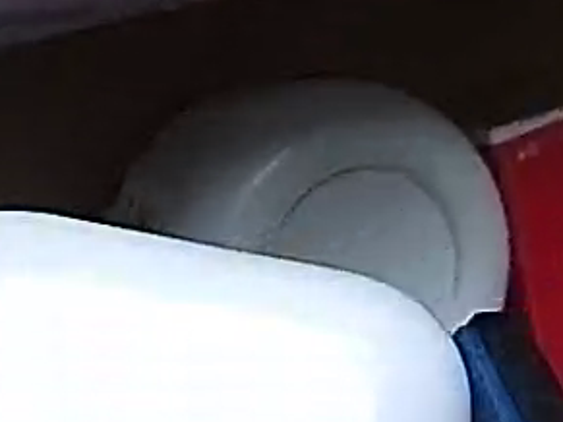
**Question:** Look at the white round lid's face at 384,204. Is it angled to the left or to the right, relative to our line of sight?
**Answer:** right

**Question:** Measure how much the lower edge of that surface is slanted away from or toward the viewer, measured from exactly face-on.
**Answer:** away by 3 deg

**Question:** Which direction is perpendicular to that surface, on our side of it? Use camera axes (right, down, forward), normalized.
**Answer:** x=0.40, y=0.06, z=-0.91

